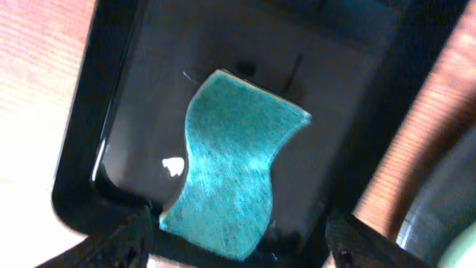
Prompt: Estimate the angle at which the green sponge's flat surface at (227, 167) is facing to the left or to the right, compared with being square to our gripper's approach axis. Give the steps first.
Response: Normal (right, down, forward): x=0.03, y=0.22, z=-0.97
Fingers: x=0.01, y=-0.44, z=0.90
Result: Right by 2 degrees

